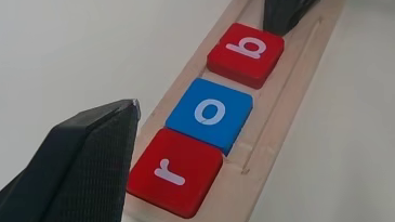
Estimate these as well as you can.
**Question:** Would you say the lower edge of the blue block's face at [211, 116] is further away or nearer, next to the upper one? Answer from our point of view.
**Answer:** Nearer.

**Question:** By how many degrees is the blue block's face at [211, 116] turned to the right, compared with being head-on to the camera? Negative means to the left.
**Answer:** -5

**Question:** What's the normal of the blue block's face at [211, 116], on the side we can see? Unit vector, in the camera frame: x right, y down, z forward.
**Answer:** x=-0.09, y=-0.60, z=-0.80

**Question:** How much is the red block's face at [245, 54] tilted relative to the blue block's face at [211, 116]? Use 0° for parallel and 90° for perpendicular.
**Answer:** 1°.

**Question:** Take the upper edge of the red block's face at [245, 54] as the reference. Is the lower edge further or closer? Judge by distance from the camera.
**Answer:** Closer.

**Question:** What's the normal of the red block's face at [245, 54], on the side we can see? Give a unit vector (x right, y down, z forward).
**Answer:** x=-0.09, y=-0.61, z=-0.79

